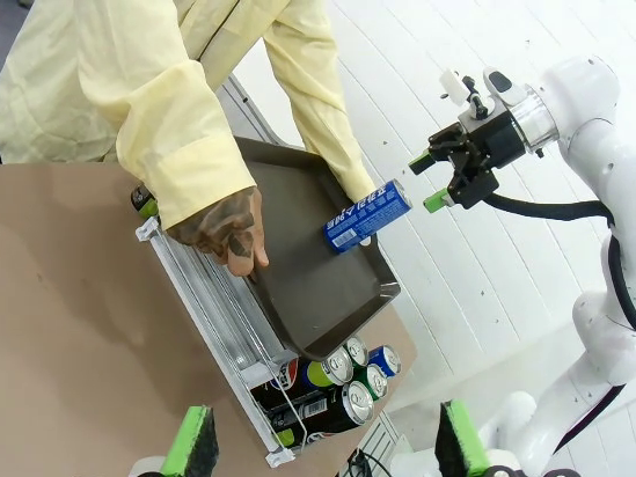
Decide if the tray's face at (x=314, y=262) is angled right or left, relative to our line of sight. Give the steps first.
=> Normal (right, down, forward): x=0.77, y=-0.48, z=-0.43
Result: Right
